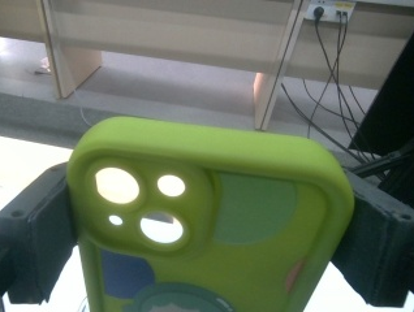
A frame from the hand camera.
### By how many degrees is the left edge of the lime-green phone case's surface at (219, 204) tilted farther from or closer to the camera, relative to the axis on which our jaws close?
8° farther

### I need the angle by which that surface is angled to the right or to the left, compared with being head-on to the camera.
2° right

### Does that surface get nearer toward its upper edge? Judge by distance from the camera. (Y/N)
Y

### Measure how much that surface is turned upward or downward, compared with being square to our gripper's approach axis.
6° down

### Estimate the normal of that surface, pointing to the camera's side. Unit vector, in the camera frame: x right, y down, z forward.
(0.00, 0.41, -0.91)

